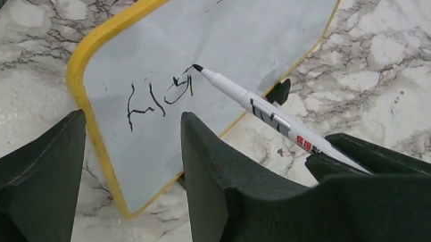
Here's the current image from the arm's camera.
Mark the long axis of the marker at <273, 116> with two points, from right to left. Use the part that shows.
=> <368, 177> and <193, 65>
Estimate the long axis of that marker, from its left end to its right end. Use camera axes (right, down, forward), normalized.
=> (0.80, 0.56, -0.23)
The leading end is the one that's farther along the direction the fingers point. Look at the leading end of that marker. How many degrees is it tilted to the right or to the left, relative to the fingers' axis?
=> 47 deg left
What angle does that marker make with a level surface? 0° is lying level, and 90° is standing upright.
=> 34 deg
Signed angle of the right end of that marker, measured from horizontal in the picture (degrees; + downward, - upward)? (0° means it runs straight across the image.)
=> 33
